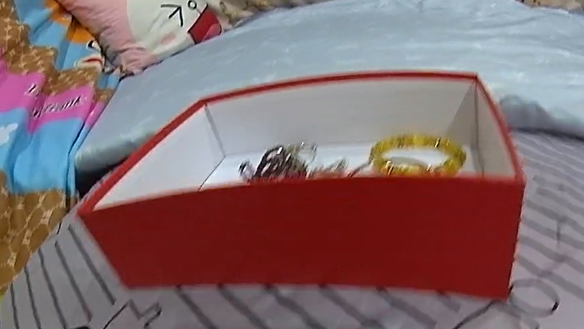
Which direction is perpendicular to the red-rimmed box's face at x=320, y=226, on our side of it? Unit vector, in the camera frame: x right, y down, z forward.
(-0.25, 0.49, -0.84)
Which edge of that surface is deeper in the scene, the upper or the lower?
The lower edge.
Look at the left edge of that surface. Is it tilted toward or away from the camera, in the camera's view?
Away from the camera.
